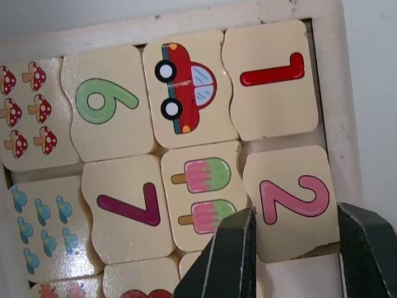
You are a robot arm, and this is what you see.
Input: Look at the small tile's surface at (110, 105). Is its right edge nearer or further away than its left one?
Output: nearer
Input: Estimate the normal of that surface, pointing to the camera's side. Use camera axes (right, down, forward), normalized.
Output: [-0.25, -0.01, -0.97]
